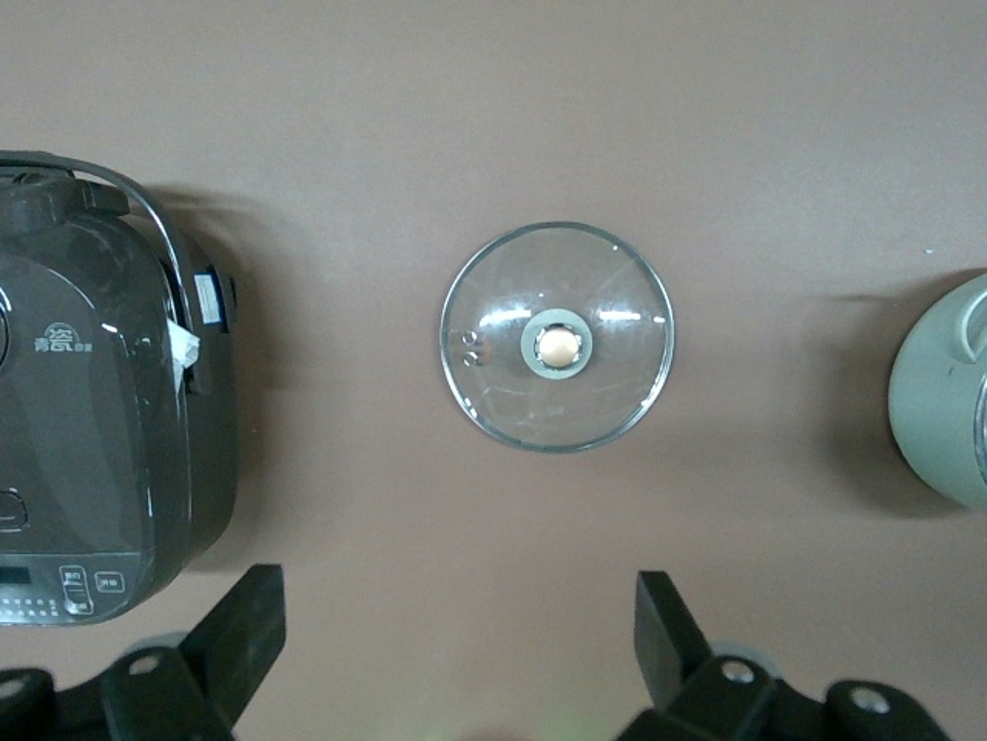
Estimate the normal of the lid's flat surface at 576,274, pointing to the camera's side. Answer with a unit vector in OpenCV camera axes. [-0.03, 0.15, -0.99]
